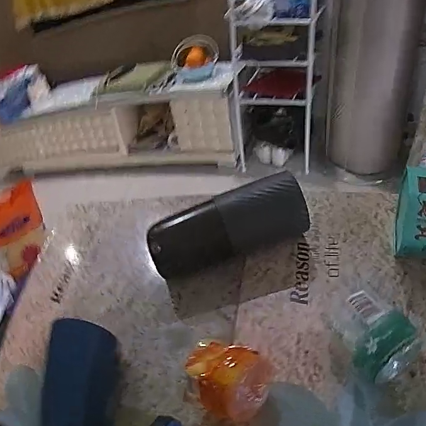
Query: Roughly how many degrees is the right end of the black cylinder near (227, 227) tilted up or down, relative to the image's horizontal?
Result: 21 degrees up.
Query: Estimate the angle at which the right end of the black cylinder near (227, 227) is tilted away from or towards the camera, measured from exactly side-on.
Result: 1 degree away.
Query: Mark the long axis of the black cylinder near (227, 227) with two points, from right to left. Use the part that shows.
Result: (305, 200) and (151, 258)
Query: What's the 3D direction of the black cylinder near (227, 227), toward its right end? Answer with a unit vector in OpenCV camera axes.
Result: x=0.94, y=-0.33, z=-0.01
